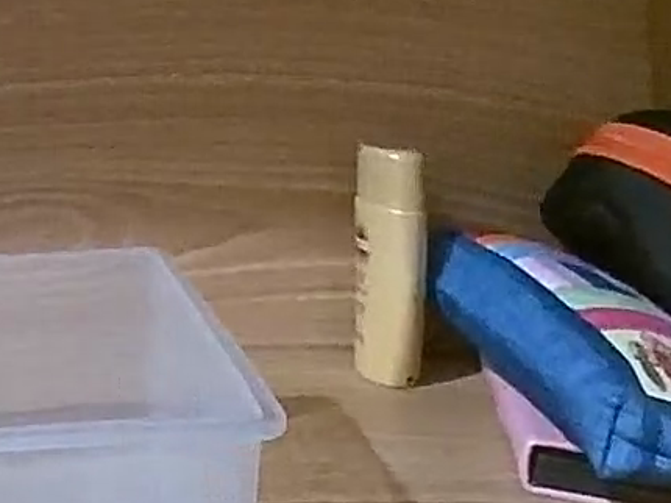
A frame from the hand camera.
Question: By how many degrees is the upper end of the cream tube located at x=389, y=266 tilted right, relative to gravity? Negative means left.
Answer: -1

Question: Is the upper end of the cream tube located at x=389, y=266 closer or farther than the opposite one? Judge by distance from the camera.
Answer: Closer.

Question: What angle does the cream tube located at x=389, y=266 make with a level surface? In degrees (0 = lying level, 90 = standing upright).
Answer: 88°.

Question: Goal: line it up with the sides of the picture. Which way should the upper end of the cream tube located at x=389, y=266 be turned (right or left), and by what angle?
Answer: 0°.

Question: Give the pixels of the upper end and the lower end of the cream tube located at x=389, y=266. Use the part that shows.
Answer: x=387, y=147 and x=386, y=386

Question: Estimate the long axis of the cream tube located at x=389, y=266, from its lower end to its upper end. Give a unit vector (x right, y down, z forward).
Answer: x=0.02, y=-0.98, z=-0.22

